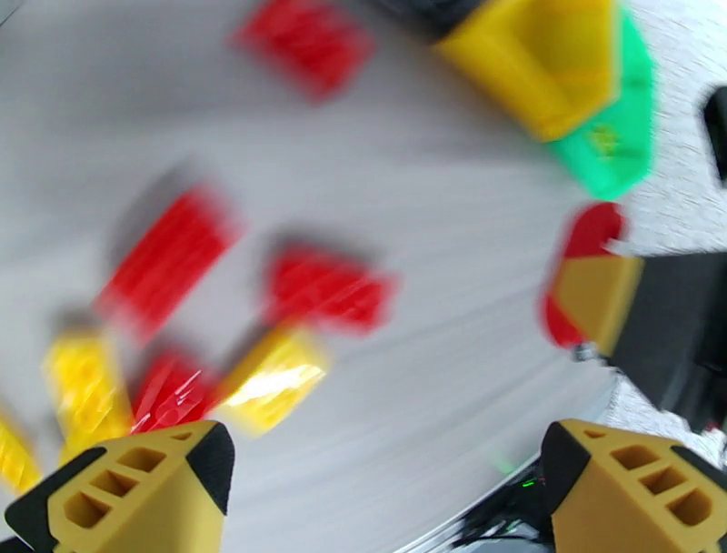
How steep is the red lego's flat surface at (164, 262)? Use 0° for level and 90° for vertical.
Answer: 2°
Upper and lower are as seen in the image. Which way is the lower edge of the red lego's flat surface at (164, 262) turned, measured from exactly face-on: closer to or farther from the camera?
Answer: farther from the camera
